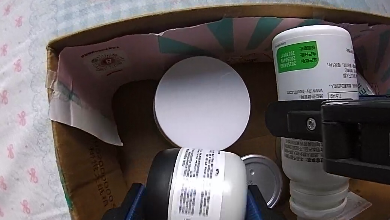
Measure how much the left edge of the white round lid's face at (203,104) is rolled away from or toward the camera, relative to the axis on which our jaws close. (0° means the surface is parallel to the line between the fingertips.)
9° toward the camera.
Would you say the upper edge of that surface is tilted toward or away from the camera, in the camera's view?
Away from the camera.
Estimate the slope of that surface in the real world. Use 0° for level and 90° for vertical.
4°.
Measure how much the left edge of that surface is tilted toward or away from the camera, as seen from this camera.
12° toward the camera.
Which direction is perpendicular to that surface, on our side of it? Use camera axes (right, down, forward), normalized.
x=0.17, y=-0.12, z=-0.98
